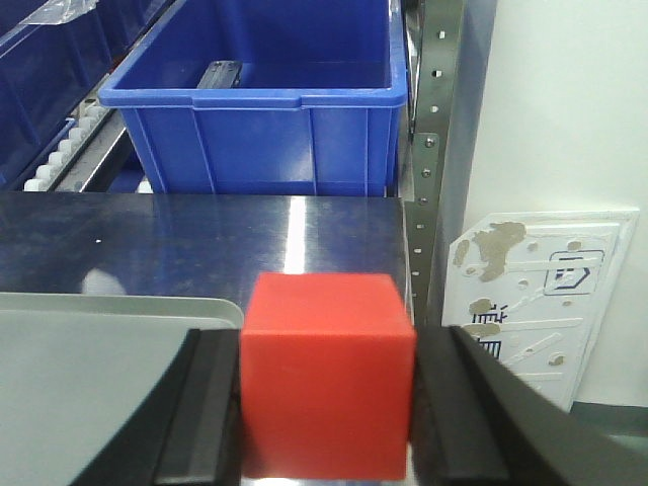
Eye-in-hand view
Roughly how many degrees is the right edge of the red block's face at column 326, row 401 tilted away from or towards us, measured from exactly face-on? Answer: 6° away from us.
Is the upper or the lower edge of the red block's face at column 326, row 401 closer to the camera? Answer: The upper edge.
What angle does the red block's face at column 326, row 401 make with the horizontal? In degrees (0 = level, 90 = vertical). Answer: 81°.
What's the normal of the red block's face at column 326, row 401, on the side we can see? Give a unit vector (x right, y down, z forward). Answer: x=0.07, y=0.44, z=-0.89
